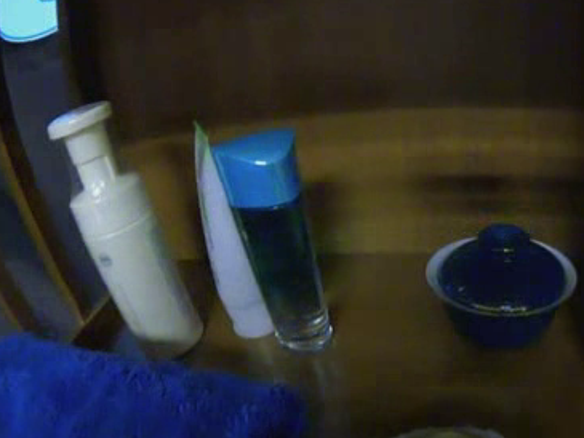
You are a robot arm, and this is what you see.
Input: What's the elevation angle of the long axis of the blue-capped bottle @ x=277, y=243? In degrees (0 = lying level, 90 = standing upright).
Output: 86 deg
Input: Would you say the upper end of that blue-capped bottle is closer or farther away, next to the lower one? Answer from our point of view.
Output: closer
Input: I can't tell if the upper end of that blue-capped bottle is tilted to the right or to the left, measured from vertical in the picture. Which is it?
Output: to the left
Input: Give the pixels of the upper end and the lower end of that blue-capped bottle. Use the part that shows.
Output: x=248, y=134 and x=312, y=352
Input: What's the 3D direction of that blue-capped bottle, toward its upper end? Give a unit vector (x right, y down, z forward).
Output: x=-0.20, y=-0.86, z=-0.48
